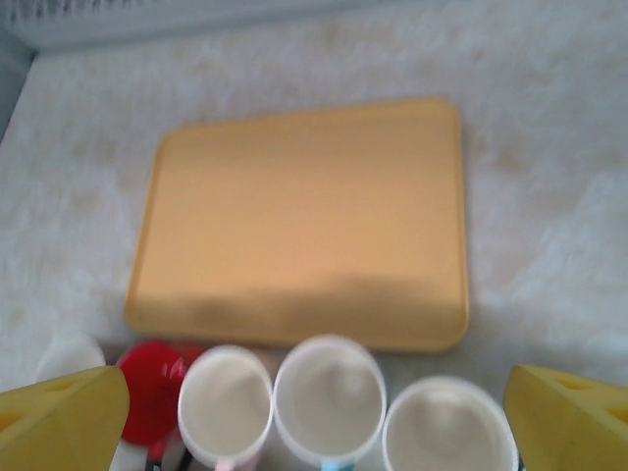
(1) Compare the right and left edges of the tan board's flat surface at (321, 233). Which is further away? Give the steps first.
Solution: Normal (right, down, forward): [-0.28, -0.31, -0.91]
Result: The left edge
